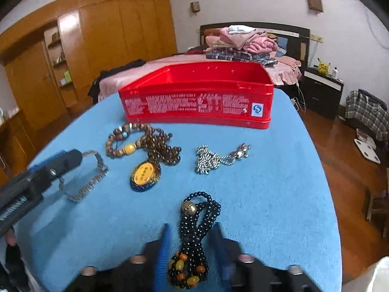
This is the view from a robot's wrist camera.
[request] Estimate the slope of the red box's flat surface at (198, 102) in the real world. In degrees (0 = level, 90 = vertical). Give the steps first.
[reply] Normal (right, down, forward): [-0.26, 0.57, -0.78]
Up: [-0.10, -0.82, -0.57]
Result: 90 degrees
